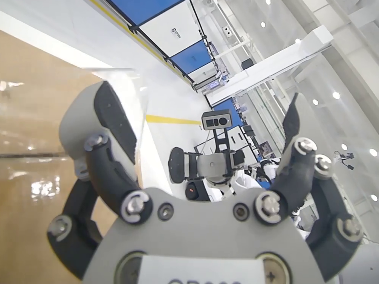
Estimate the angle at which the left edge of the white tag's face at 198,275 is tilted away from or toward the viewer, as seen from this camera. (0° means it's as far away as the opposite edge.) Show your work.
Normal (right, down, forward): (-0.04, -0.63, -0.78)
Result: 1 degree away from the viewer

